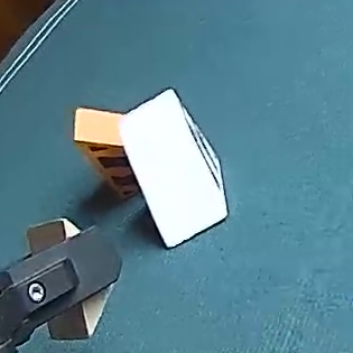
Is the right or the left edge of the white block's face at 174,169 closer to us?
Right.
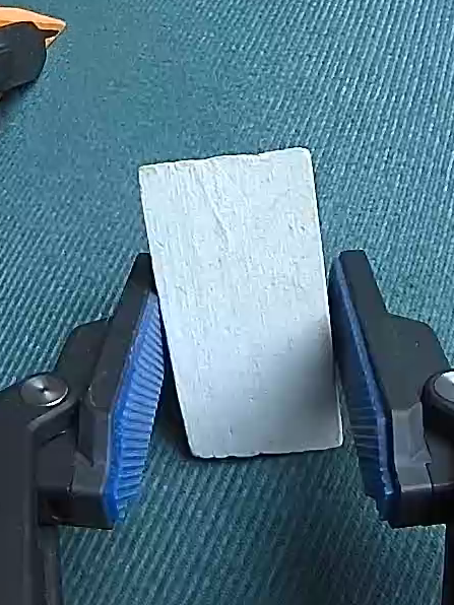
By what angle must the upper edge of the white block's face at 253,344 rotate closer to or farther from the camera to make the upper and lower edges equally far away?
Turn it 27 degrees farther from the camera.
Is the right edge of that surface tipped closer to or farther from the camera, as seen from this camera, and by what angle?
4 degrees closer.
